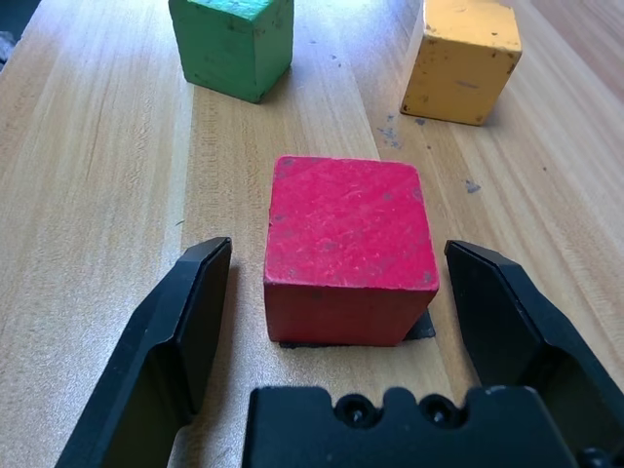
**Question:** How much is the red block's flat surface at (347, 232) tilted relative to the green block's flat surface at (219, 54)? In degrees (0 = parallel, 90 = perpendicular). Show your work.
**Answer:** Normal (right, down, forward): (0.06, -0.52, -0.85)
Other normal: (-0.37, 0.74, -0.56)
Result: 86 degrees.

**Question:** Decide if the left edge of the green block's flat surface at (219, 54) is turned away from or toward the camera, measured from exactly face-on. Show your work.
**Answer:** Normal (right, down, forward): (-0.37, 0.74, -0.56)
Result: Away from the camera.

